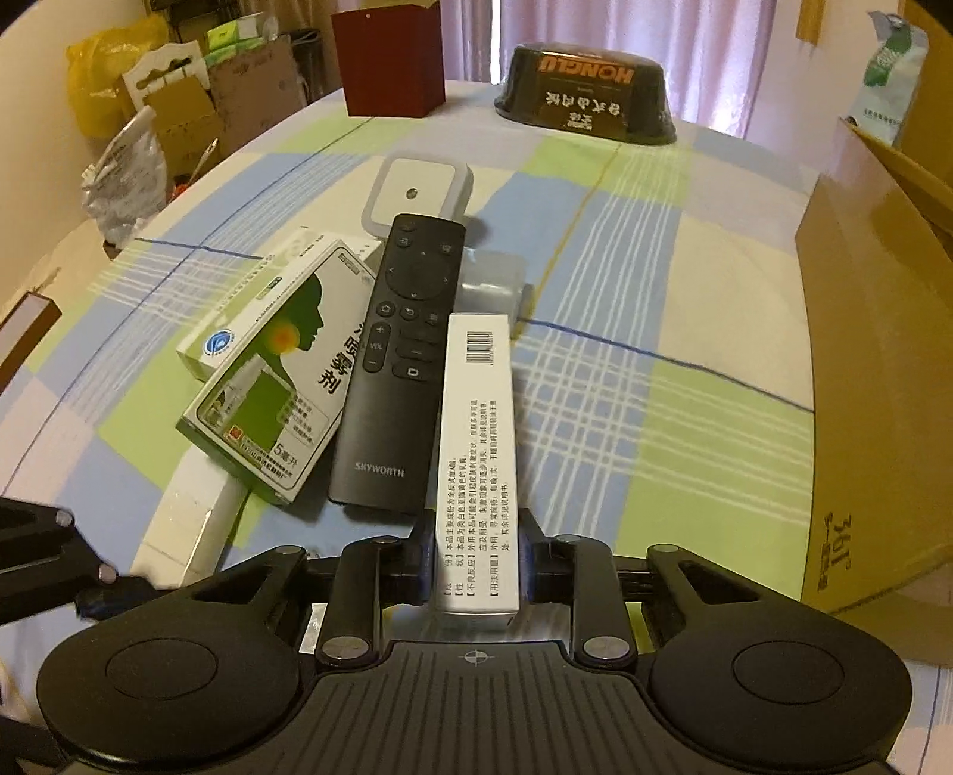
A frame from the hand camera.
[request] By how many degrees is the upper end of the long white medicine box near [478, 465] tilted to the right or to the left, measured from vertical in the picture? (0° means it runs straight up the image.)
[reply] 1° right
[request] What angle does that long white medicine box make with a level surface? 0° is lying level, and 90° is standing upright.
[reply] 4°
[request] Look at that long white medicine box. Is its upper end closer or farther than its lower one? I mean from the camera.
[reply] Farther
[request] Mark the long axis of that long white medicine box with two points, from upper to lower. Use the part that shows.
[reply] [481, 312] and [476, 616]
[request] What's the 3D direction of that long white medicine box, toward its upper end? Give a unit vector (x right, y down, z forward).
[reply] [0.02, -0.76, 0.65]
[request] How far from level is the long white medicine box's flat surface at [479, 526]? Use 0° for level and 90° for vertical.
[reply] 4°
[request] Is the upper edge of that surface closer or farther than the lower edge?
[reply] Farther
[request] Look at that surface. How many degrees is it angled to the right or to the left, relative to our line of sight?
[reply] 0°
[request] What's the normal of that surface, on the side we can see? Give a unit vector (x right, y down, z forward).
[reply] [-0.01, -0.66, -0.75]
